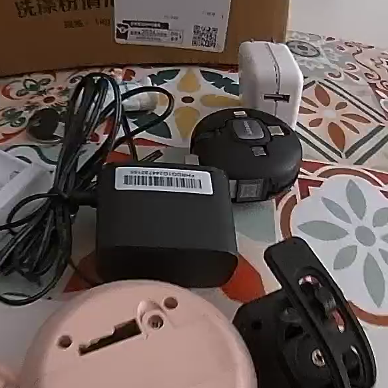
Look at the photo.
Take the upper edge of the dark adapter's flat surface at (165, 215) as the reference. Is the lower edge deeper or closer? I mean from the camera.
closer
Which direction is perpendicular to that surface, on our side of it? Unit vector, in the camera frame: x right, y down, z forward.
x=0.16, y=-0.62, z=-0.77
